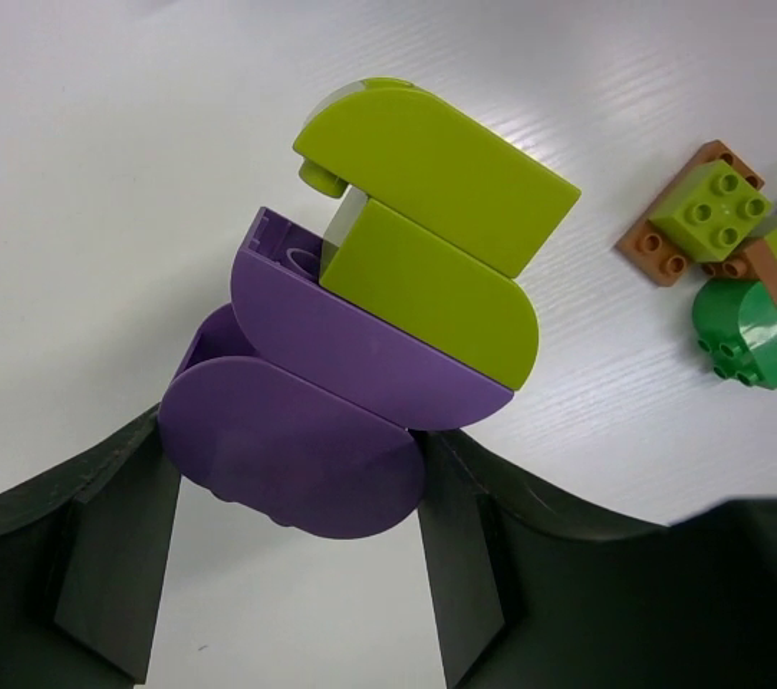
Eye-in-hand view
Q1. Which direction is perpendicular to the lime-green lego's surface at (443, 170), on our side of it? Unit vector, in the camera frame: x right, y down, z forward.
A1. (0.05, 0.47, -0.88)

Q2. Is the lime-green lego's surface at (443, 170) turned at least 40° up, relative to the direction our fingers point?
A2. no

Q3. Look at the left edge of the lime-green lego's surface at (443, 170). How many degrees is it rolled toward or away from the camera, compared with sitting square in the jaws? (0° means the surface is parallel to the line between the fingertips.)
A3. away by 4°

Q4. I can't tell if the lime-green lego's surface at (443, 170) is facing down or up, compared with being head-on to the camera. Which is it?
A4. down

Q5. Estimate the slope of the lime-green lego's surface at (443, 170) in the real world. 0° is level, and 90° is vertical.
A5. 20°

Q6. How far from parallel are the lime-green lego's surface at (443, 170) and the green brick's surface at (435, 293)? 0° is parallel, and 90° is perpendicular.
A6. 2°

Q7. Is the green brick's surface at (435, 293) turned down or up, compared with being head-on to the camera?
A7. down

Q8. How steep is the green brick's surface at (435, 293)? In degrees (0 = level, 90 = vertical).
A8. 21°

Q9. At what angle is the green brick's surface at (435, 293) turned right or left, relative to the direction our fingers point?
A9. left by 3°

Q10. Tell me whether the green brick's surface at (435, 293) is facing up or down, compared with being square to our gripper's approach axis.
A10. up

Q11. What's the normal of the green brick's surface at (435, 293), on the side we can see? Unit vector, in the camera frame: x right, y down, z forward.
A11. (0.06, 0.49, -0.87)

